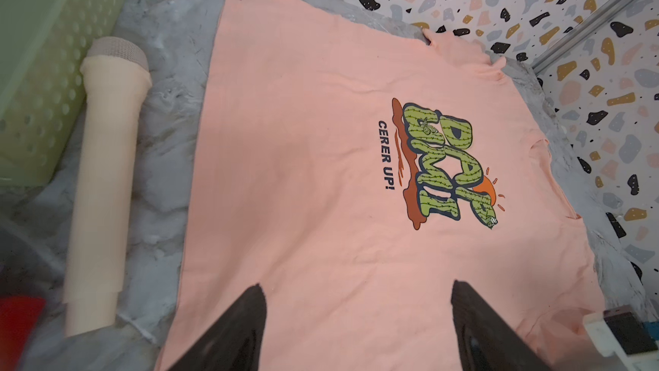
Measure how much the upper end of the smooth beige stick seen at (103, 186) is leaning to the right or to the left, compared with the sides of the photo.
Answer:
6° to the right
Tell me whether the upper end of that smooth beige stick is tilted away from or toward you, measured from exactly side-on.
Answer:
Away from me
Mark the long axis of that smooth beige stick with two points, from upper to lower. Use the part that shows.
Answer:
(117, 56) and (89, 330)
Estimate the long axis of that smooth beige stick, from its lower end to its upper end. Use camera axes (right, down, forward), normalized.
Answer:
(-0.16, -0.96, 0.22)
